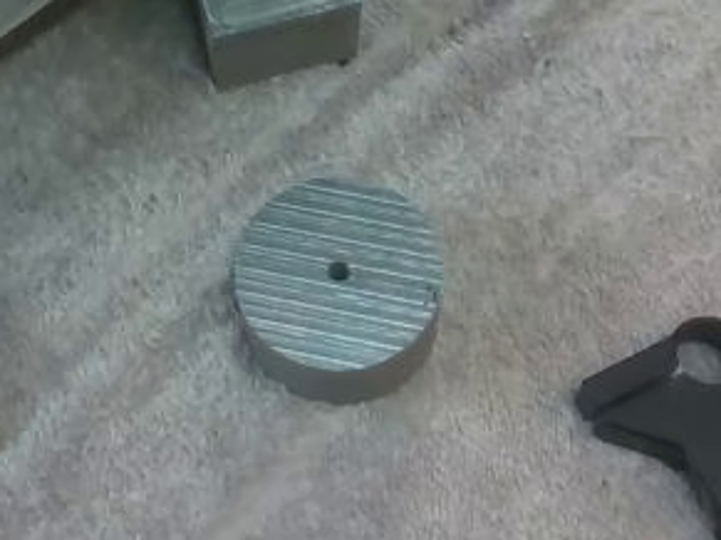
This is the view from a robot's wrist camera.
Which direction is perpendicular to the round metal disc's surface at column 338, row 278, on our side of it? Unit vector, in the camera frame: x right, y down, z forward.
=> (-0.01, -0.34, -0.94)
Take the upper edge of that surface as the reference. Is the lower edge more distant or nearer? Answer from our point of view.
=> nearer
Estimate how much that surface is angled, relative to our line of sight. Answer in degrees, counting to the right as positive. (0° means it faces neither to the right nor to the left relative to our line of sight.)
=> -2
